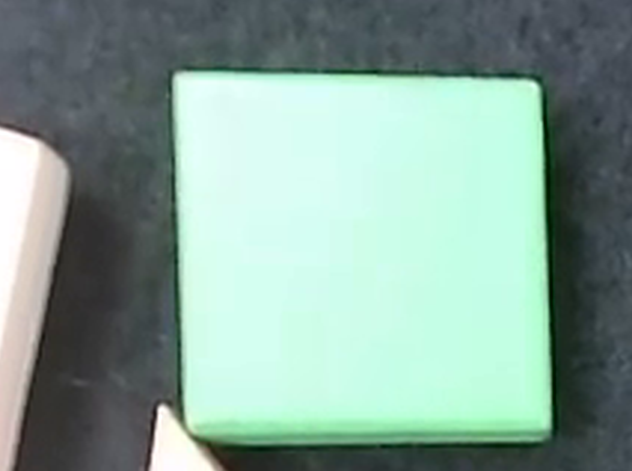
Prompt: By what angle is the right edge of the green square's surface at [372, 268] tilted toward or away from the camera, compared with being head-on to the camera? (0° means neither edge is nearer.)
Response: toward by 7°

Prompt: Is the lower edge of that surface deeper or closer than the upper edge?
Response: closer

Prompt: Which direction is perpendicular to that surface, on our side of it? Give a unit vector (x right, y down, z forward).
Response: [-0.16, -0.27, -0.95]

